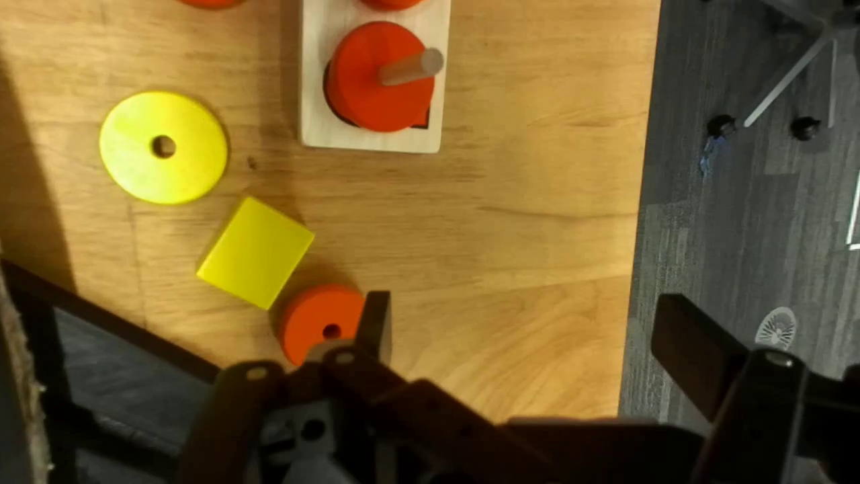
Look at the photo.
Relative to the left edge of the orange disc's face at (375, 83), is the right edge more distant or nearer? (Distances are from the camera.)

more distant

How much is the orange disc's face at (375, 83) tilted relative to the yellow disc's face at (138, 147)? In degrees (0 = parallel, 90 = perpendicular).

3 degrees

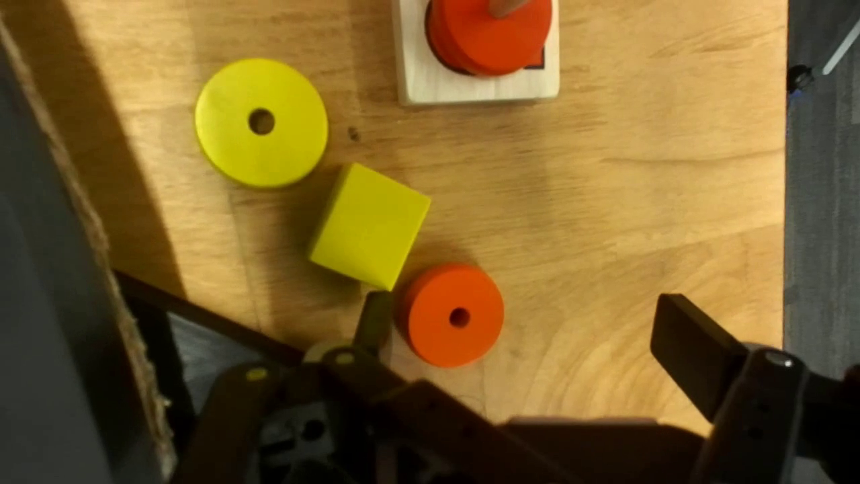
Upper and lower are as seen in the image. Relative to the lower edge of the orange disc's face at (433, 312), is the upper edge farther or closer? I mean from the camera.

closer

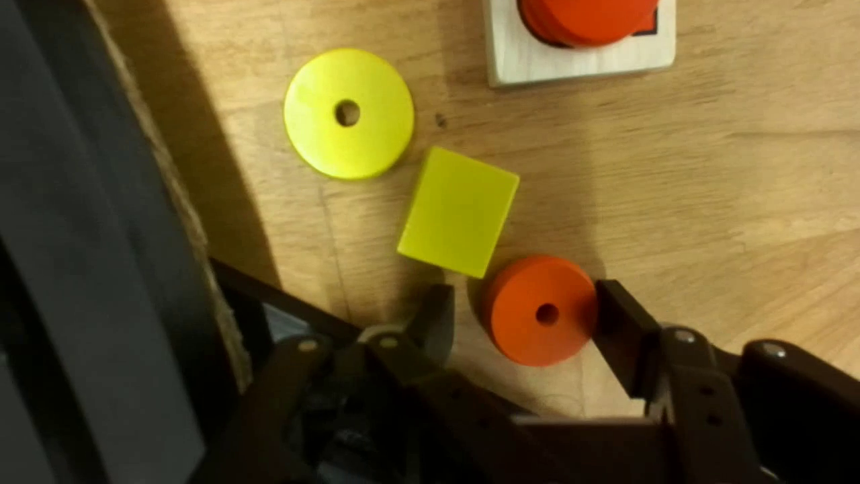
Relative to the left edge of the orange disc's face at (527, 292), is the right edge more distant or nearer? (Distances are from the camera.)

more distant

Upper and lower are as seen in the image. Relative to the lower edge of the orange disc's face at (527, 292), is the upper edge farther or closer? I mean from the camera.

closer

